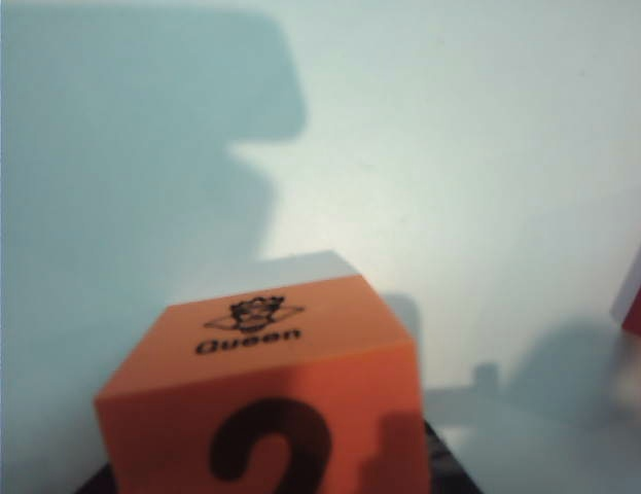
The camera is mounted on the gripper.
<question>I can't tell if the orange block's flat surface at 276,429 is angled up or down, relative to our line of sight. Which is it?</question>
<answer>Down.</answer>
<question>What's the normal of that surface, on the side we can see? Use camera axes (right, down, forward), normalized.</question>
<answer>x=0.08, y=0.18, z=-0.98</answer>
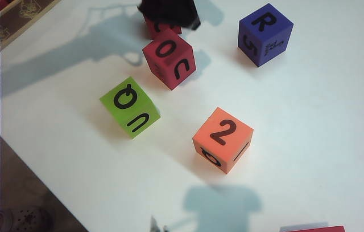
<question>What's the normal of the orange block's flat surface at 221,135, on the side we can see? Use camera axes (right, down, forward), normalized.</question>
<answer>x=-0.16, y=-0.44, z=-0.89</answer>
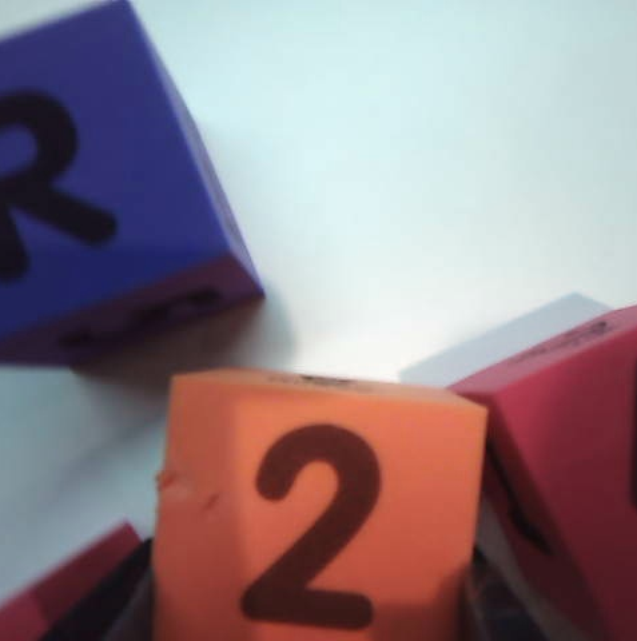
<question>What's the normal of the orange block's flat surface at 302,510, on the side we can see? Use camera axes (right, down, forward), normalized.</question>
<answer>x=-0.01, y=-0.07, z=-1.00</answer>
